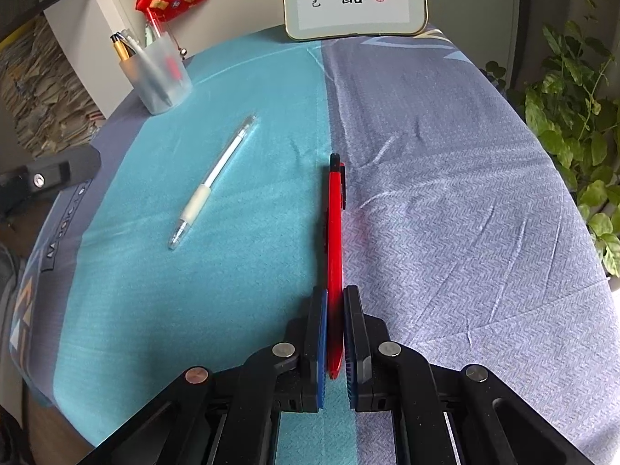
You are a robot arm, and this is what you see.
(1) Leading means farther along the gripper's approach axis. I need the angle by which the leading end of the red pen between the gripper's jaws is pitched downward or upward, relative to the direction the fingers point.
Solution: upward by 38°
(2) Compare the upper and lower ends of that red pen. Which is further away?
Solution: the upper end
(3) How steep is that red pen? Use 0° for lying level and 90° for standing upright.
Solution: 2°
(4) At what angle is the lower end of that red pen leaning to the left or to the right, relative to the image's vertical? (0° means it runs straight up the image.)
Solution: 0°
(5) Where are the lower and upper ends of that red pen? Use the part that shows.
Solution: (334, 379) and (336, 153)
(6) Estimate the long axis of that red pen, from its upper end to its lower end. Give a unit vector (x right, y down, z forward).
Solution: x=-0.06, y=0.82, z=-0.56
